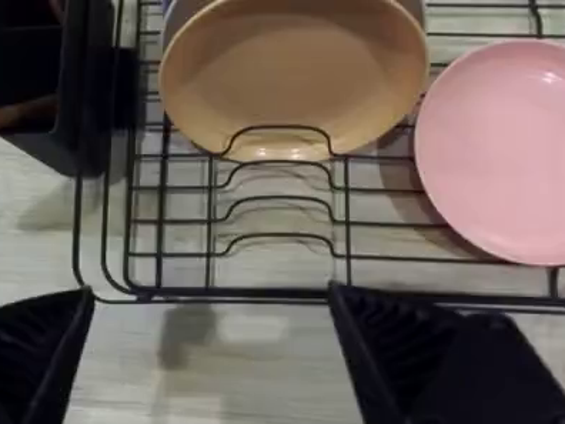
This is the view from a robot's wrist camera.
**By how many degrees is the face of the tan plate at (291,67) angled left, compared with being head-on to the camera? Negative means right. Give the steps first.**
Normal (right, down, forward): (0.02, 0.86, -0.52)
Result: -3

